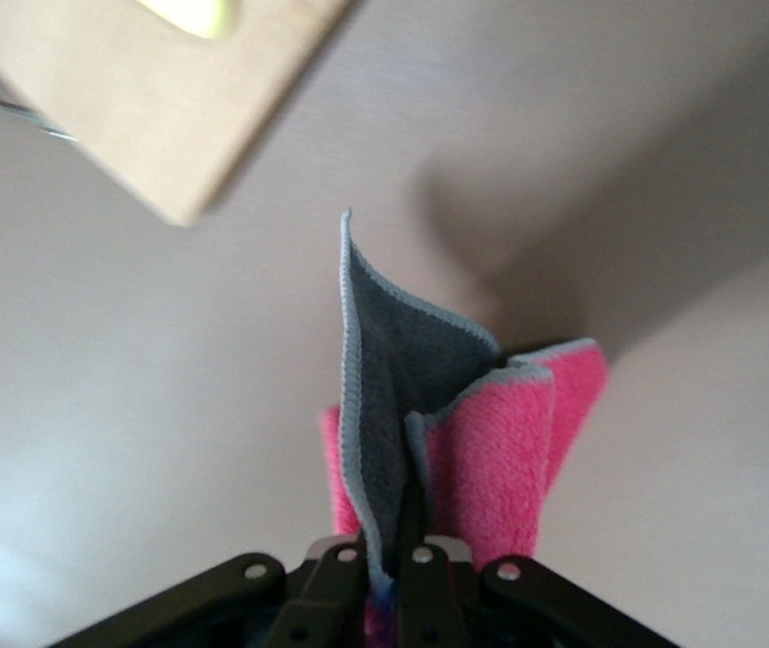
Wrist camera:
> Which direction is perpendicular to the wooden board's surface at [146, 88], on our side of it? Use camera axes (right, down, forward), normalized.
x=-0.23, y=0.57, z=-0.79
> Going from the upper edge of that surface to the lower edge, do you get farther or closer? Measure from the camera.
farther
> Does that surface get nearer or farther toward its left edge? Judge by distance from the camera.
farther
